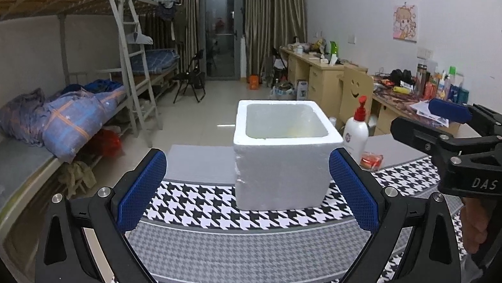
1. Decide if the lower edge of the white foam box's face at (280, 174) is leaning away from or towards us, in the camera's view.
Away
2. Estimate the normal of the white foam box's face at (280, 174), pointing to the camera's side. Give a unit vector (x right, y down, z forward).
(0.00, 0.55, -0.84)
